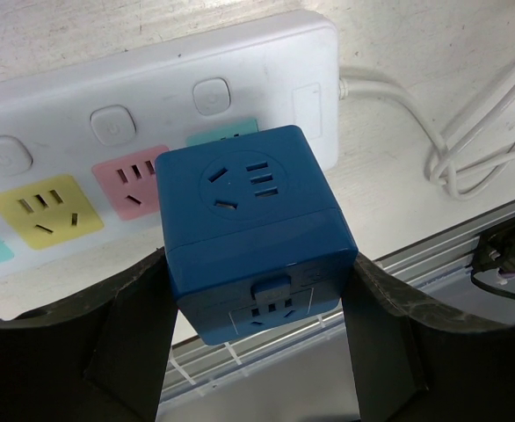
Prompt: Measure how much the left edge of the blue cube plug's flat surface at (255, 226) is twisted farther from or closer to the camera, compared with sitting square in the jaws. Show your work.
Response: Normal (right, down, forward): x=-0.06, y=-0.52, z=-0.85
Line between the fingertips: x=1.00, y=0.00, z=-0.06
Result: Farther by 1°.

